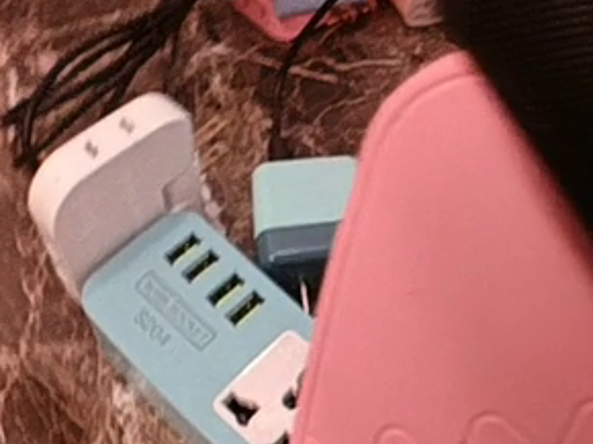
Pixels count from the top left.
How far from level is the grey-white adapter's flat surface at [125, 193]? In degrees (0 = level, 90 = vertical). 86°
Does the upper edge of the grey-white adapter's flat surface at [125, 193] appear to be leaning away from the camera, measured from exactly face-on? Nope
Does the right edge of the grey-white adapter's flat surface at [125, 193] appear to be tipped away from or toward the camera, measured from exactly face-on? Away
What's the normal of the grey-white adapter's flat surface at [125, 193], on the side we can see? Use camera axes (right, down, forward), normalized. (0.66, 0.55, -0.51)
